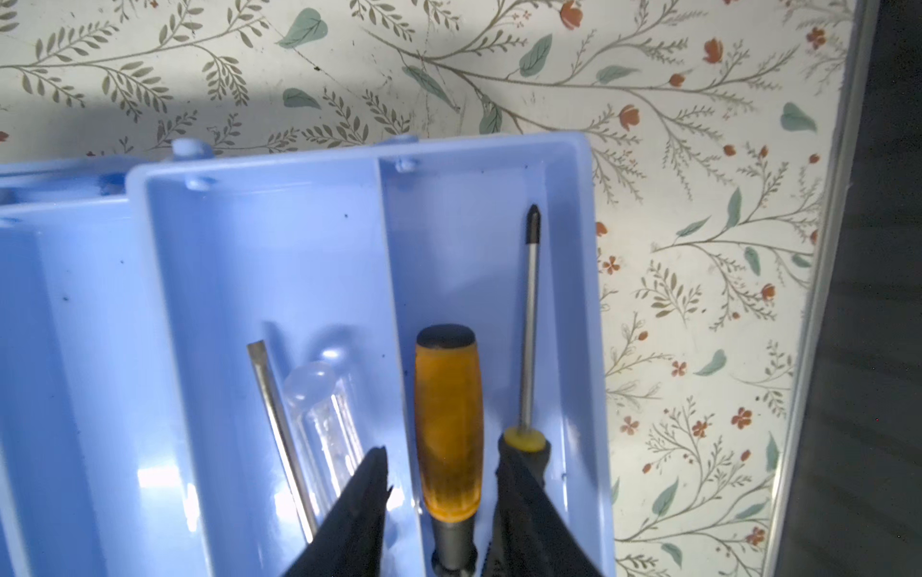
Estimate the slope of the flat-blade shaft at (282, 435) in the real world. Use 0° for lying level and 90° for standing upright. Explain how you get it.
Ends: upper (254, 342); lower (313, 539)
Axis, lower to upper (right, down, forward): x=-0.24, y=-0.96, z=-0.12
Up: x=0.14, y=0.11, z=-0.98
Result: 1 degree

